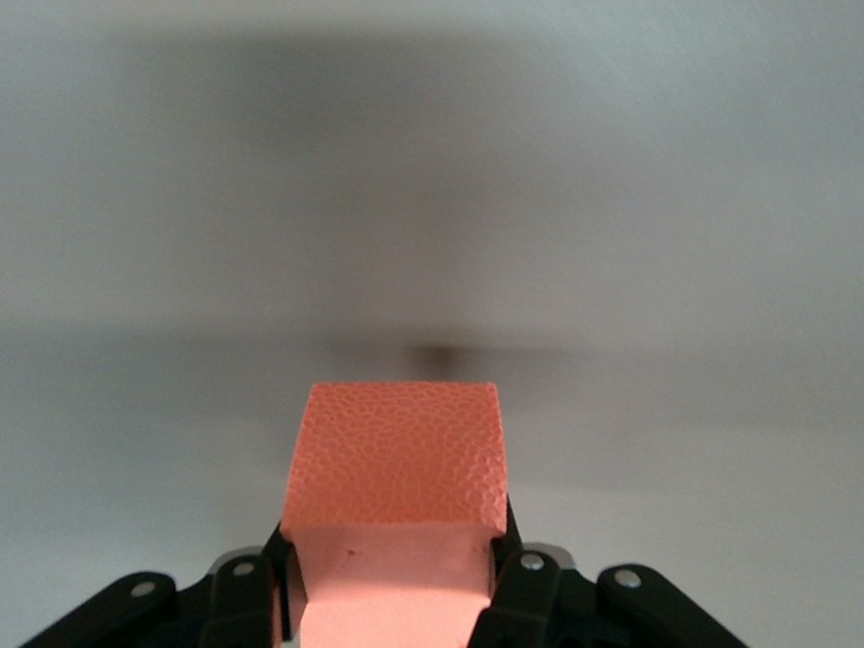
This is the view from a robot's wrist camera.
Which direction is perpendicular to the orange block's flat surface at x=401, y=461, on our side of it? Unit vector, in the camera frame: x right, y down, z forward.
(-0.01, -0.80, -0.59)

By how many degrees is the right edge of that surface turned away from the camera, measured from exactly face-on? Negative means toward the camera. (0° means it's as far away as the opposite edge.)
-4

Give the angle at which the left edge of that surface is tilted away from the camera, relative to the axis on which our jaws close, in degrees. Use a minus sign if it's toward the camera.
0

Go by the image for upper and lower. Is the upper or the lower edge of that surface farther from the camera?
upper

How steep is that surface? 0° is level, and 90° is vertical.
80°

